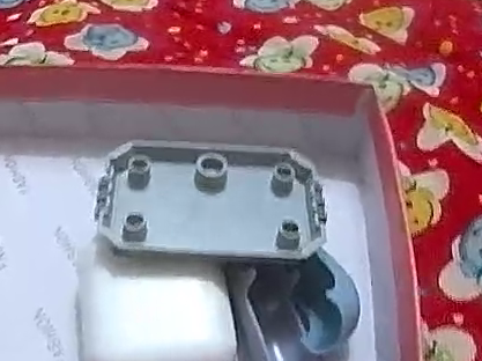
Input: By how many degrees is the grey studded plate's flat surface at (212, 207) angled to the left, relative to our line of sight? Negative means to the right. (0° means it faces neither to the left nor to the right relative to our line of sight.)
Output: -6
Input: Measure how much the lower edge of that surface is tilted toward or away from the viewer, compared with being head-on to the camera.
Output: 44 degrees toward the viewer.
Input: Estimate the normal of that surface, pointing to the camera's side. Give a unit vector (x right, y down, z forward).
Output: (0.11, -0.72, -0.69)
